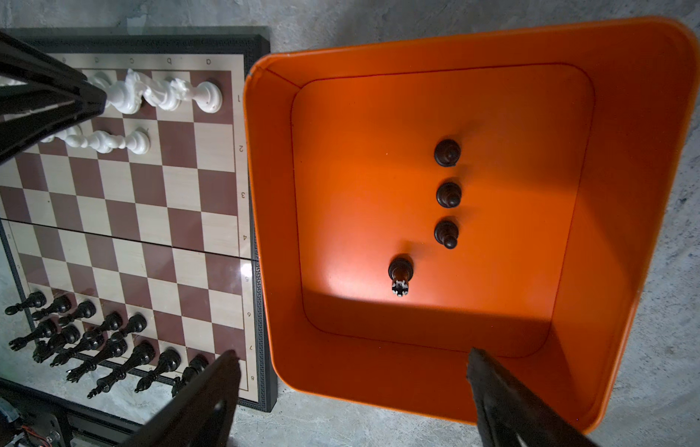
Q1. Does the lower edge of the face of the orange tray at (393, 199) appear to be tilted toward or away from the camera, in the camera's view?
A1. Away

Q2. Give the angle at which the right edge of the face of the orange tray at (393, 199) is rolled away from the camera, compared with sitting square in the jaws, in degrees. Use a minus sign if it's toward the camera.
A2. -12

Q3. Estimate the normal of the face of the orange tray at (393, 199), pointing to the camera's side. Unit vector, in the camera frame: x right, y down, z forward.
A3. x=-0.21, y=0.26, z=-0.94

